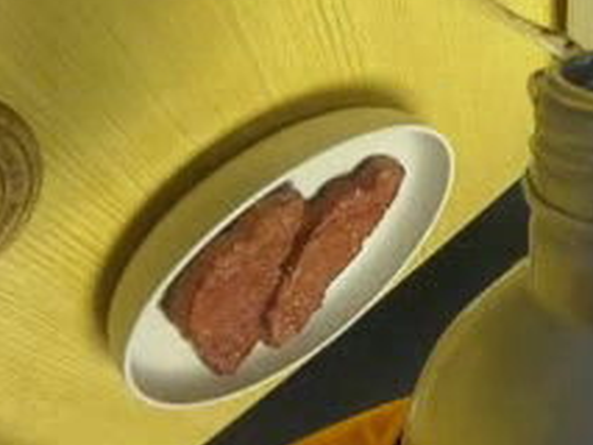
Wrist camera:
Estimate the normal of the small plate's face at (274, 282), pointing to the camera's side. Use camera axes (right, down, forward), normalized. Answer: [0.67, 0.60, -0.44]
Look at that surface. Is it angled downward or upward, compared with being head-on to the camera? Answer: downward
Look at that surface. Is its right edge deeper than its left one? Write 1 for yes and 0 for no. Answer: 1
